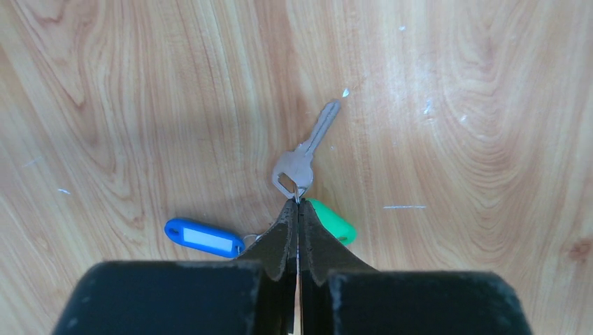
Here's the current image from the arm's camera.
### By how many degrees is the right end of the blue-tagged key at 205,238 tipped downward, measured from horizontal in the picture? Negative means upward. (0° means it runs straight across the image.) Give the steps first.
Ends: right 243,251; left 165,225
Result: 18

